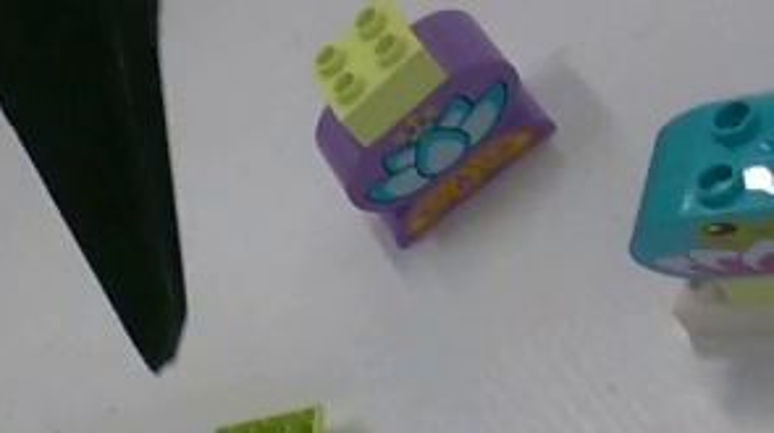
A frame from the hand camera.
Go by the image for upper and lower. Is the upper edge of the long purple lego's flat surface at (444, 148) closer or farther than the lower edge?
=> closer
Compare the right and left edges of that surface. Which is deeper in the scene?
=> right
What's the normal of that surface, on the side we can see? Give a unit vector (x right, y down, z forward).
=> [0.43, 0.63, -0.65]
